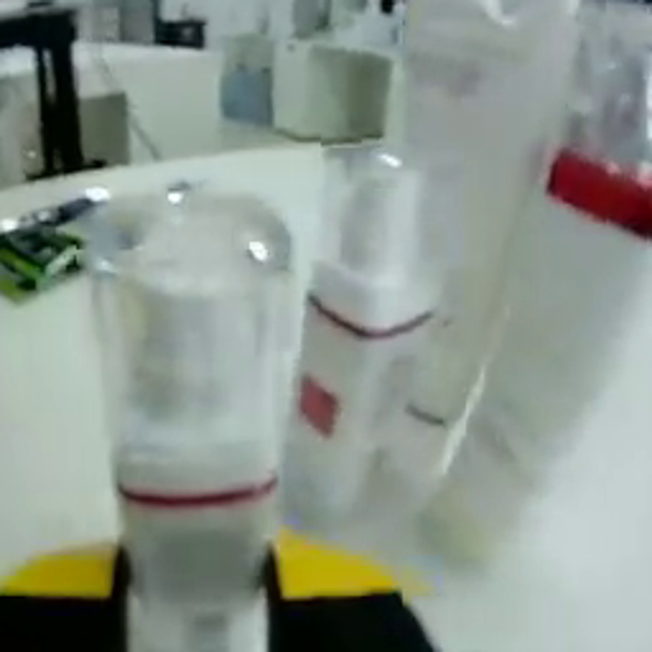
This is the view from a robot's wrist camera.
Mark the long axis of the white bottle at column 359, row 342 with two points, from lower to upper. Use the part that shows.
column 308, row 527 and column 395, row 155
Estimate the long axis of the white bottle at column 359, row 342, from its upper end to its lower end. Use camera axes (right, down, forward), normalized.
x=-0.17, y=0.87, z=0.46
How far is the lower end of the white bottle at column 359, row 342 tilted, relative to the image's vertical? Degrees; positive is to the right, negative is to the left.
-13
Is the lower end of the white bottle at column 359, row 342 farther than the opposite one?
yep
